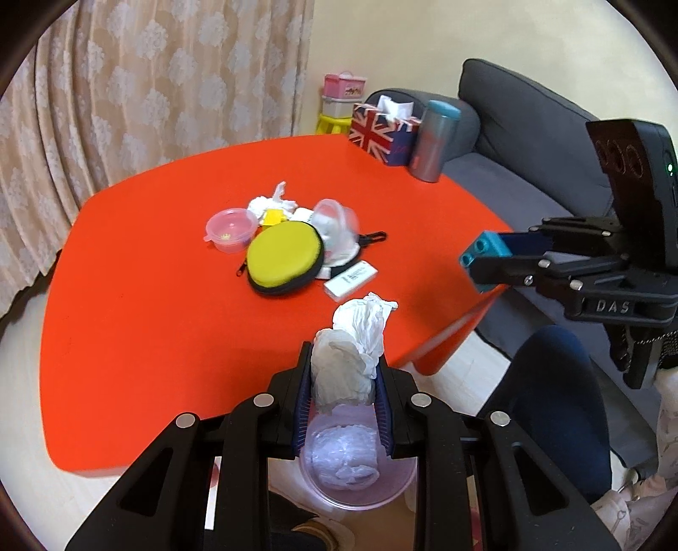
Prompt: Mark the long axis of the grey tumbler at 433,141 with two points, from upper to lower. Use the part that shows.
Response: 446,102 and 420,179

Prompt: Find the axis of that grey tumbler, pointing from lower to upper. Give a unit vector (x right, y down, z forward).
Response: (0.15, -0.66, -0.74)

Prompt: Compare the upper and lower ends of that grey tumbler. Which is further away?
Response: The lower end.

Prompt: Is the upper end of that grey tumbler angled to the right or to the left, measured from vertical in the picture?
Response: To the right.

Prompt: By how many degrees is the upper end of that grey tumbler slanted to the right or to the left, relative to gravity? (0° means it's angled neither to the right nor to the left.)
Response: To the right by 1 degree.

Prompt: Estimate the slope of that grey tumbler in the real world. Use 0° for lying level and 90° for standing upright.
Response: 89 degrees.

